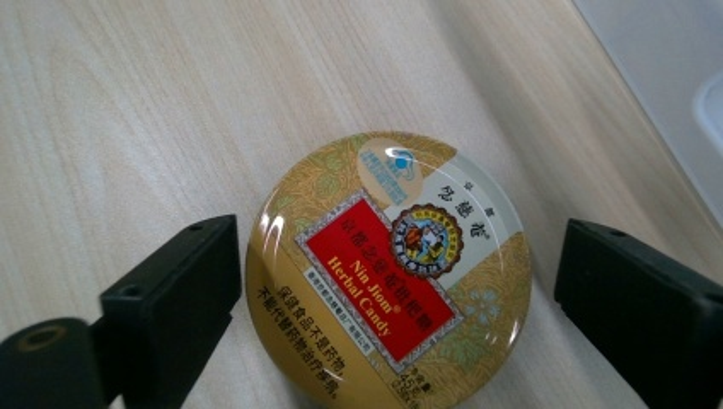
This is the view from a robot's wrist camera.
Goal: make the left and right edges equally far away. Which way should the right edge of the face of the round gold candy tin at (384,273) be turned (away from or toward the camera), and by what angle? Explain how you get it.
Normal (right, down, forward): (0.04, -0.14, -0.99)
Result: turn it 6 deg toward the camera
